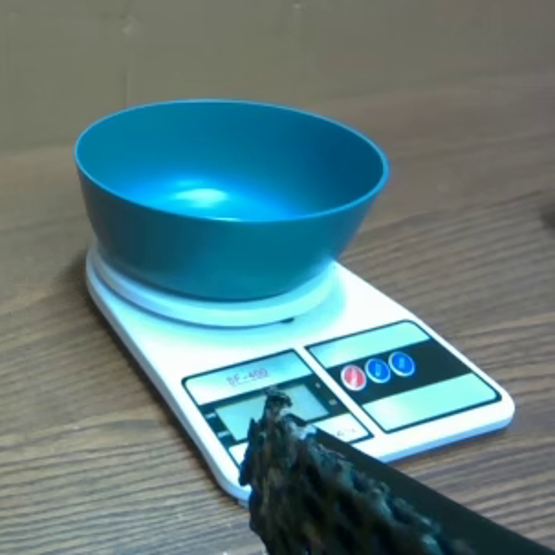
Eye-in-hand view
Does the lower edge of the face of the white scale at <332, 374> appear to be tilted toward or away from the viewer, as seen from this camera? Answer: Toward.
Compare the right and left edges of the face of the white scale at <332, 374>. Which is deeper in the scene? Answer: Right.
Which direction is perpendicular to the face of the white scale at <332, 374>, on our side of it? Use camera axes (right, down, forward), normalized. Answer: [0.24, -0.75, -0.62]
